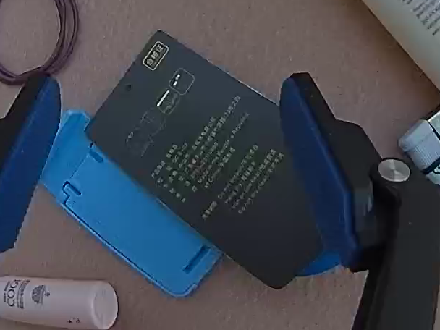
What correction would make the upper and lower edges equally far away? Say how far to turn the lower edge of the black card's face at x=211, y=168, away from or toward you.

turn it away from me by 1°

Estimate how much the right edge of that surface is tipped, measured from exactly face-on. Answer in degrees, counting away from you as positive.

-21

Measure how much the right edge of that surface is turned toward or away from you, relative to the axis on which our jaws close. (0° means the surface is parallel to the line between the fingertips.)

toward me by 26°

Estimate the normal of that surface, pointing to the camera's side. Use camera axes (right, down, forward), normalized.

[-0.34, -0.02, -0.94]

